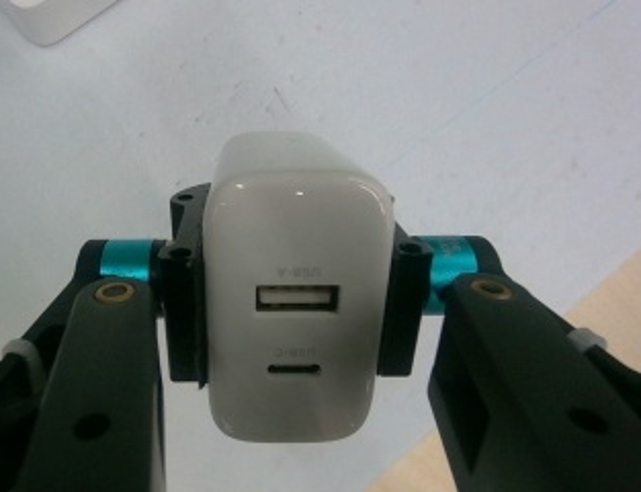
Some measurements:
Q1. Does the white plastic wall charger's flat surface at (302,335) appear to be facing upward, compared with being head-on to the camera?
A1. No.

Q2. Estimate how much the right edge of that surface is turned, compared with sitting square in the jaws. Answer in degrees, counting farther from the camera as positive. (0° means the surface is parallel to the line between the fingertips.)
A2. -1

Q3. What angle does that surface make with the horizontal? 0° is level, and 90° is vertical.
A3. 27°.

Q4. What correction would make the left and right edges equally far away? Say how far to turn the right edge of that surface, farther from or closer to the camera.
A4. Turn it 8° closer to the camera.

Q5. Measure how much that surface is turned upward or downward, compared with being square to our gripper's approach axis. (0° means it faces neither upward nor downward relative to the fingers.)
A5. 2° downward.

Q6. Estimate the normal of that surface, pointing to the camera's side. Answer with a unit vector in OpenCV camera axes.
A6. (0.16, 0.34, -0.93)

